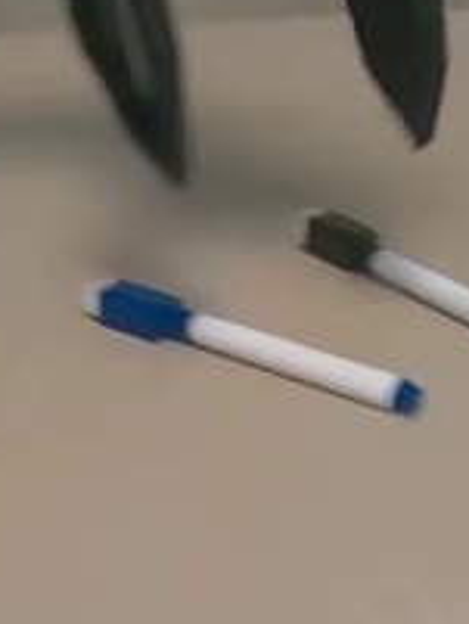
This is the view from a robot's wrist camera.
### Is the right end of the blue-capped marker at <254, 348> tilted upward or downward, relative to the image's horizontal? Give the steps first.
Ends: right <423, 404>; left <89, 293>
Result: down

